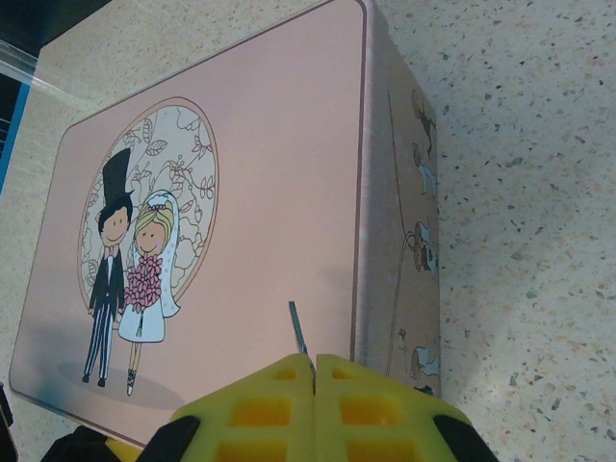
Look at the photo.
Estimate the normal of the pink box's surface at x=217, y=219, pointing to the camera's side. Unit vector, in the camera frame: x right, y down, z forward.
(-0.56, -0.20, -0.80)
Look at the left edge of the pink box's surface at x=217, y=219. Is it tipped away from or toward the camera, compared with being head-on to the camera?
away from the camera
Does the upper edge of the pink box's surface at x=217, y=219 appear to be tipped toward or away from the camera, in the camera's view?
away from the camera
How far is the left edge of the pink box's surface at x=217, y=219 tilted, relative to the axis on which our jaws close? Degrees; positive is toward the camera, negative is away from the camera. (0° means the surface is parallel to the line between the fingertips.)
-33
